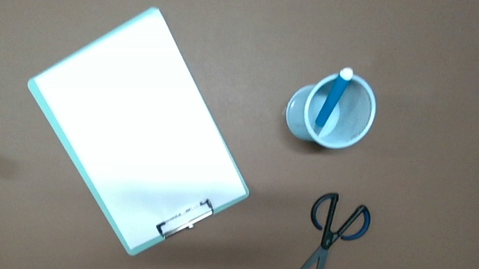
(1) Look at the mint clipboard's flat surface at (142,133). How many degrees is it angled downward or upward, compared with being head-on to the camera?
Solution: 0°
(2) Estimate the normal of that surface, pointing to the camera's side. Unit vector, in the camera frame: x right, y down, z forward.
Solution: (0.12, -0.01, -0.99)
